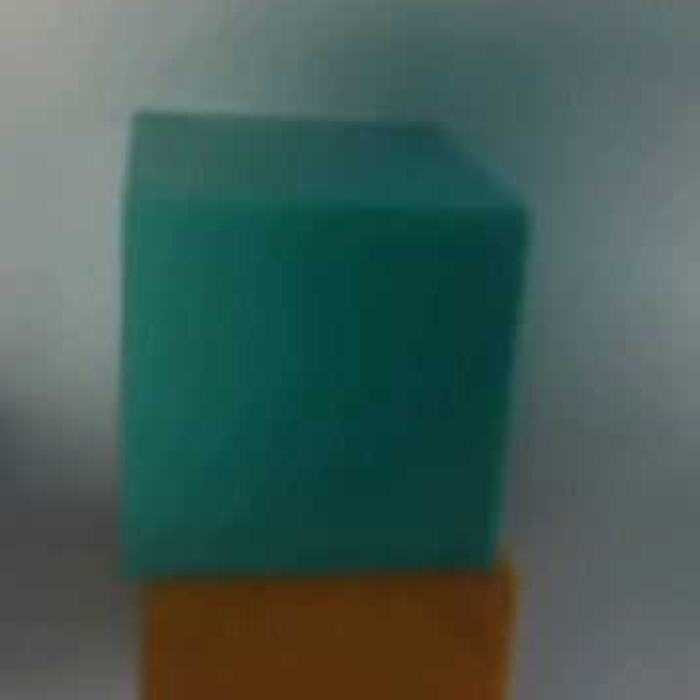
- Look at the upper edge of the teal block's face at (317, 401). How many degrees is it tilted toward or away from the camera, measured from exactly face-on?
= toward by 24°
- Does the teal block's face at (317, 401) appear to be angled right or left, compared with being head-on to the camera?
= right
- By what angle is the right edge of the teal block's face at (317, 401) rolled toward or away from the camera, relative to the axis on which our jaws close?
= away by 12°
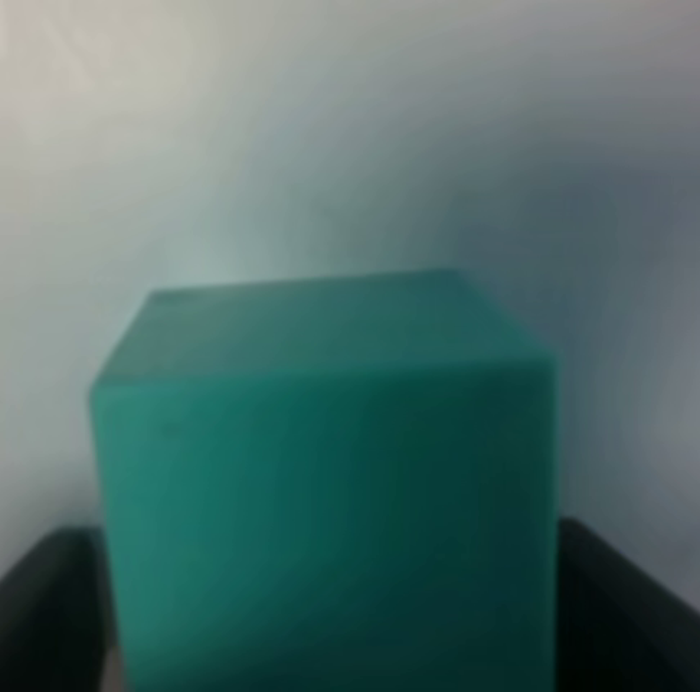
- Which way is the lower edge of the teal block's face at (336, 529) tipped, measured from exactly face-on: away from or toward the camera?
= away
